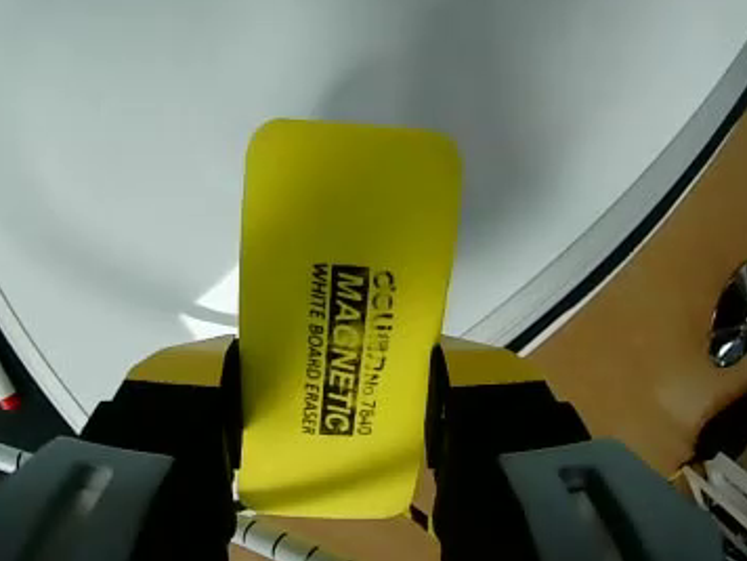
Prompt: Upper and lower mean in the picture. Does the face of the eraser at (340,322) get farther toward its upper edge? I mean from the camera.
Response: No.

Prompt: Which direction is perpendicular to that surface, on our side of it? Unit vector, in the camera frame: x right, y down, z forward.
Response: [0.11, 0.24, -0.96]

